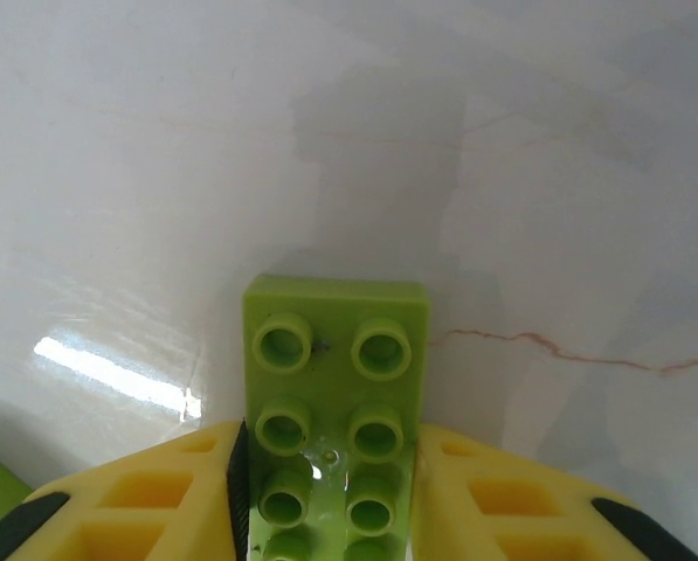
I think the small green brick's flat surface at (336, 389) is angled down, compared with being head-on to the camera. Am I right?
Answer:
yep
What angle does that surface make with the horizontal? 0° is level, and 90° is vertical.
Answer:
2 degrees
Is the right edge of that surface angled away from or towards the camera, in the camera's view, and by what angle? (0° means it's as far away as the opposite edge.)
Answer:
2 degrees towards the camera
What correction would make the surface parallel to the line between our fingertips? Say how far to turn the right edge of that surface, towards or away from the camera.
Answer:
turn it 3 degrees away from the camera
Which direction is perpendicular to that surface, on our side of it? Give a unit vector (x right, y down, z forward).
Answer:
x=-0.01, y=0.29, z=-0.96
